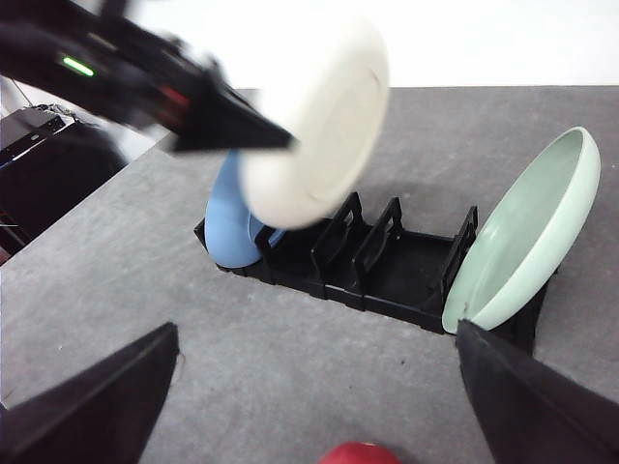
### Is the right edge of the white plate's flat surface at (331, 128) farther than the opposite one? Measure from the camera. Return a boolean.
True

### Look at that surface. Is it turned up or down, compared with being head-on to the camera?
Down

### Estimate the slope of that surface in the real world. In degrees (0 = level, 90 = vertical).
75°

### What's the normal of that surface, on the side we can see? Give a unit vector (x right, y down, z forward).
x=0.74, y=0.46, z=-0.48

